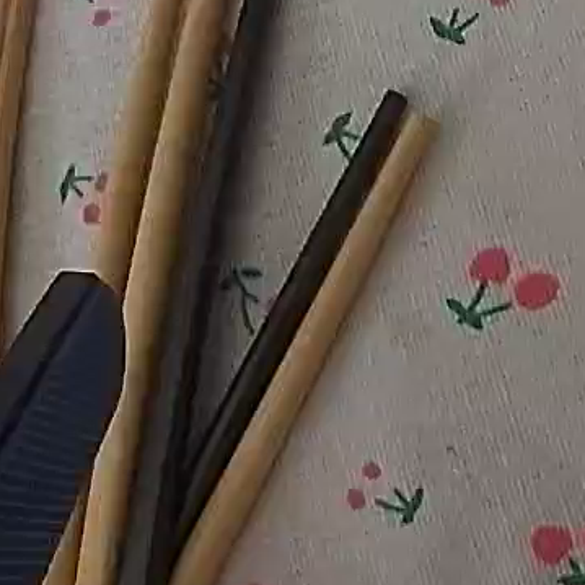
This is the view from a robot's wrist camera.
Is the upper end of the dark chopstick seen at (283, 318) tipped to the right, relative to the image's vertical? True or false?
true
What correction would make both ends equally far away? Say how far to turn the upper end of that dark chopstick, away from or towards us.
turn it 7° away from us
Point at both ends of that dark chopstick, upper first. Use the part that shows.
(401, 92) and (165, 542)
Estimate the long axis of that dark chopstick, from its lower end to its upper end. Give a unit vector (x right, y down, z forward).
x=0.46, y=-0.88, z=-0.08
